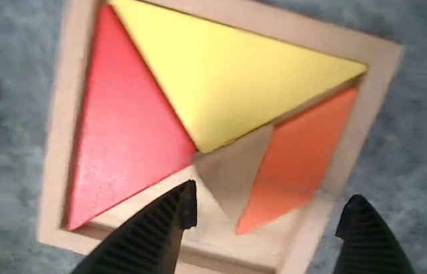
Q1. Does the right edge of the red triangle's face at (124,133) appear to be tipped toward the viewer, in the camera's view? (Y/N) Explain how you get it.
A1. Normal (right, down, forward): x=-0.11, y=0.27, z=-0.96
Result: Y

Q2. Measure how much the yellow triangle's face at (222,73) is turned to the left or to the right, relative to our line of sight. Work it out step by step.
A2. Normal (right, down, forward): x=-0.08, y=0.28, z=-0.96
Result: To the left by 3°.

